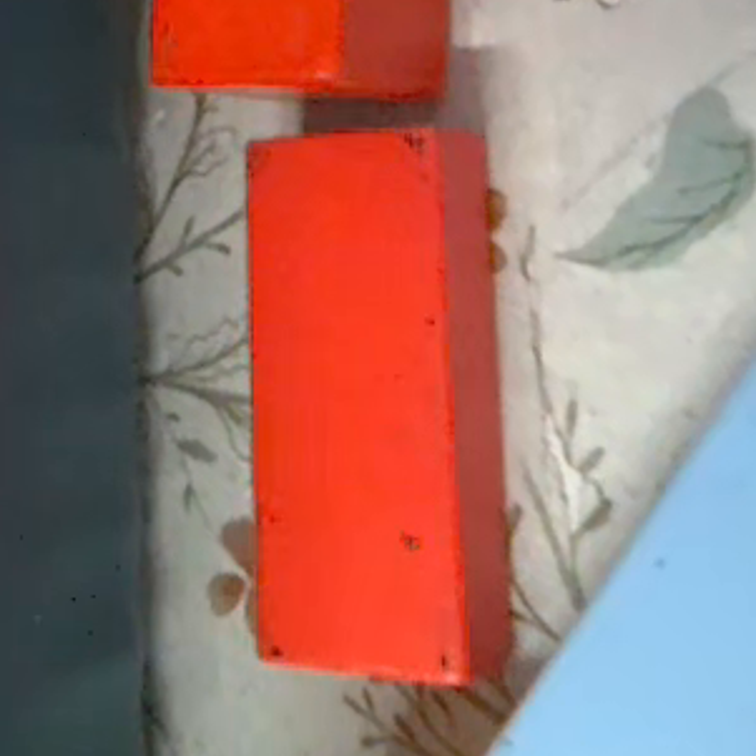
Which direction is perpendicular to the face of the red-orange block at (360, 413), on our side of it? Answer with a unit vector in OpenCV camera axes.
x=-0.44, y=0.07, z=-0.90
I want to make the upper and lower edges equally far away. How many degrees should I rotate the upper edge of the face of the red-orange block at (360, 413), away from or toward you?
turn it 5° away from me
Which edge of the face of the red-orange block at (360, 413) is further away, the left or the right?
the left edge
